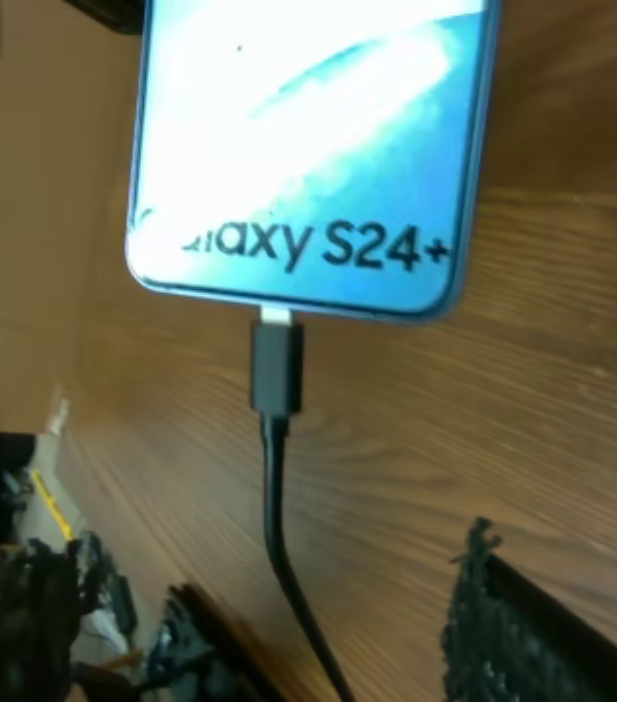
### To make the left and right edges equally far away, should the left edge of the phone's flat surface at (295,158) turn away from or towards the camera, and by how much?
turn it towards the camera by 20 deg

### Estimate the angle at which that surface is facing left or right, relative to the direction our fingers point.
left by 23 deg

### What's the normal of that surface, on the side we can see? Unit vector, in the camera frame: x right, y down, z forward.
x=-0.32, y=0.06, z=-0.94

